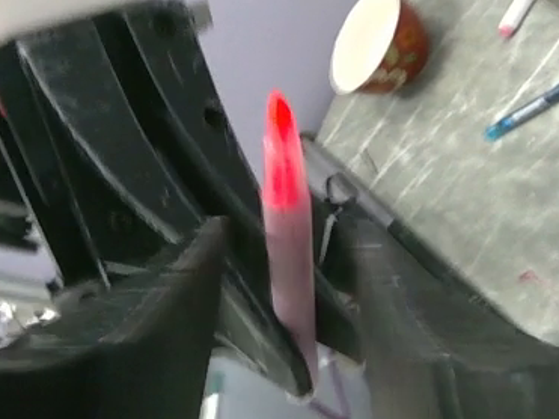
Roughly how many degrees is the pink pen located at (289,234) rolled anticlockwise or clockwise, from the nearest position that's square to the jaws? anticlockwise by 3 degrees
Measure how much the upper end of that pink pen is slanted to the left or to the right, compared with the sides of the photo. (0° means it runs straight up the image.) to the left by 6 degrees
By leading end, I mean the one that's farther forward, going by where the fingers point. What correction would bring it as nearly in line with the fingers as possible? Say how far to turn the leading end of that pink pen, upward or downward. turn it downward by 72 degrees
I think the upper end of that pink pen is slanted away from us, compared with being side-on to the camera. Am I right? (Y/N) N
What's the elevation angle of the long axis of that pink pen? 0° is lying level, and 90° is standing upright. 31 degrees
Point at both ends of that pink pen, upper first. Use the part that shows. (275,92) and (305,384)
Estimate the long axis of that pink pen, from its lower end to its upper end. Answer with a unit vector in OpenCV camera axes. (-0.09, -0.81, -0.59)
